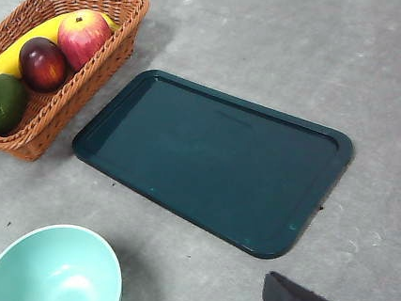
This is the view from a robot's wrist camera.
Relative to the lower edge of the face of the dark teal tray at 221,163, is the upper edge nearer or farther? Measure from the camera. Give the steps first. Normal (right, down, forward): x=-0.06, y=-0.65, z=-0.76
Result: Farther
